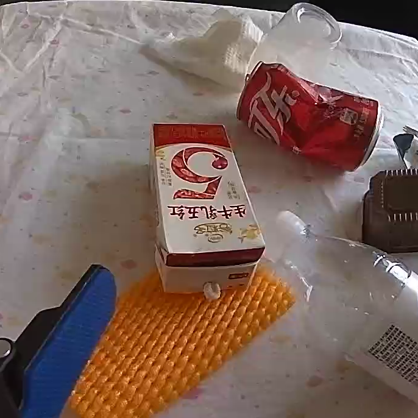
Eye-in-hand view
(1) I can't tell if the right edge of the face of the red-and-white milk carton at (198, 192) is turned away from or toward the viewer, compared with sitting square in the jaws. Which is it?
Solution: away from the viewer
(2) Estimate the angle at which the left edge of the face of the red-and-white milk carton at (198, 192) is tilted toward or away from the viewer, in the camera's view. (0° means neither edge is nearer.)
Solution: toward the viewer by 13°
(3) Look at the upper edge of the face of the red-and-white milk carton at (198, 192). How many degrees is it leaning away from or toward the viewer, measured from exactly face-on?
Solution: away from the viewer by 46°
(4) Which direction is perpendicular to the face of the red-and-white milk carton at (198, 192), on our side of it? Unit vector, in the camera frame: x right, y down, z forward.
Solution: x=0.17, y=-0.68, z=-0.71
